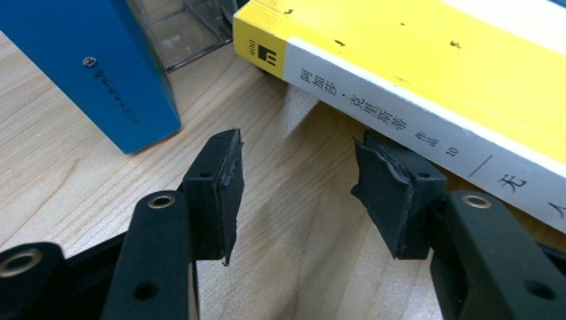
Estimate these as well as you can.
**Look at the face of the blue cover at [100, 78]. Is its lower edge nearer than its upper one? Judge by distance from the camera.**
no

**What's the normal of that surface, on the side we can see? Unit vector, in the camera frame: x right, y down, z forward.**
x=0.53, y=0.72, z=-0.44

